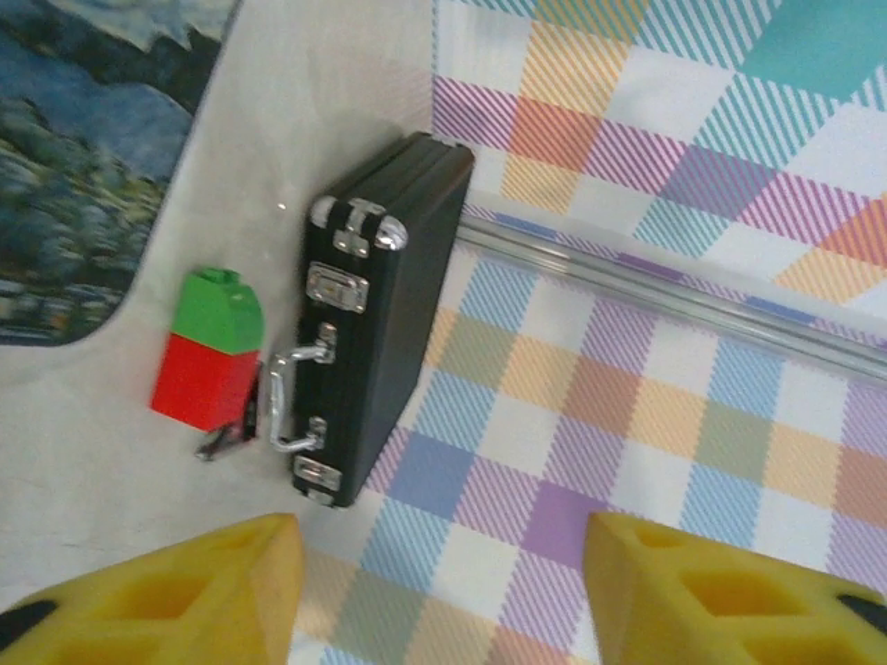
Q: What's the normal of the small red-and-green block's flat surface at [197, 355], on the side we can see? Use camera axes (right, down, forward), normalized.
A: [-0.11, 0.05, -0.99]
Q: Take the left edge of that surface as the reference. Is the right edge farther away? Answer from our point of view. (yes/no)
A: No
